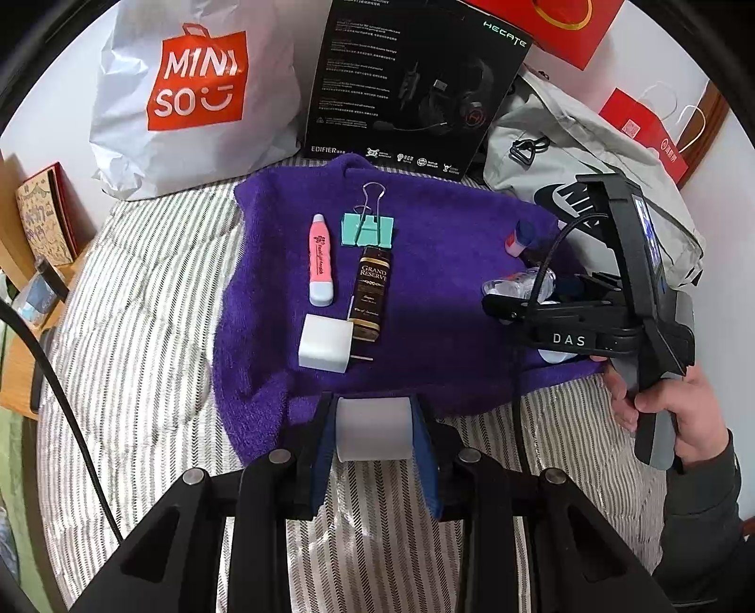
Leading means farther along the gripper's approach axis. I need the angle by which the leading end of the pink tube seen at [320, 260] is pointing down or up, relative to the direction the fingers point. 47° up
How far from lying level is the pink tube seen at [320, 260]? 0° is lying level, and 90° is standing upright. 0°
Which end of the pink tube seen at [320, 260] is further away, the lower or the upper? upper
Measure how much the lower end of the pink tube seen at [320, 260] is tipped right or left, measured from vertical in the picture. 2° right
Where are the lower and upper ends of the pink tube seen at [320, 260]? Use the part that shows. [322, 306] and [318, 214]
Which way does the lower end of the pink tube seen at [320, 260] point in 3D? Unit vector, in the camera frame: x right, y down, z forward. (0.14, 0.84, -0.52)
